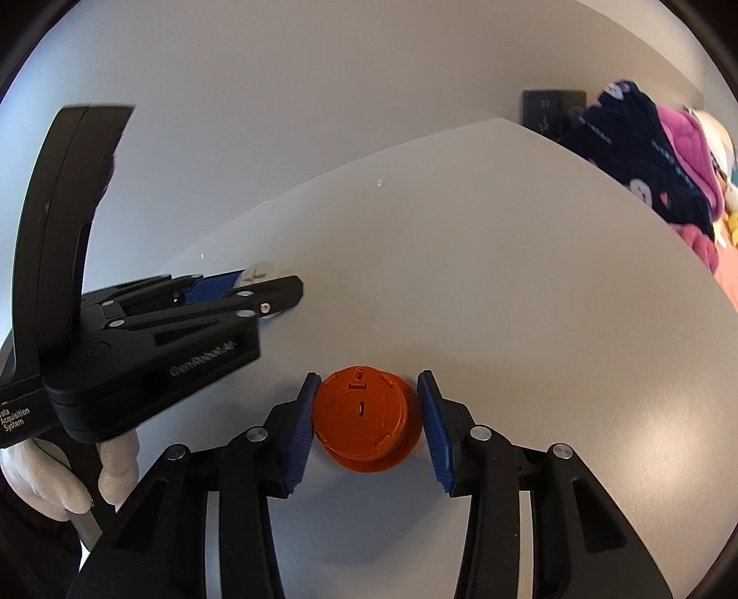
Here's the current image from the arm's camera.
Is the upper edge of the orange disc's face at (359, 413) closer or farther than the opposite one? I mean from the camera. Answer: farther
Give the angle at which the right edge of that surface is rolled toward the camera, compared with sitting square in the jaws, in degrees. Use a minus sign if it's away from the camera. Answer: 10
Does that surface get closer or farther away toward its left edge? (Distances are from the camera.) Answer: farther away
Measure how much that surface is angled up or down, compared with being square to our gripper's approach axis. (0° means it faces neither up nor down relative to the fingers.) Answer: up by 44°
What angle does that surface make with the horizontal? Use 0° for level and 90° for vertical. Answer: 6°
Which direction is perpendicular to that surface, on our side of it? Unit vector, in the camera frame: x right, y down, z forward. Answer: x=-0.18, y=-0.51, z=-0.84
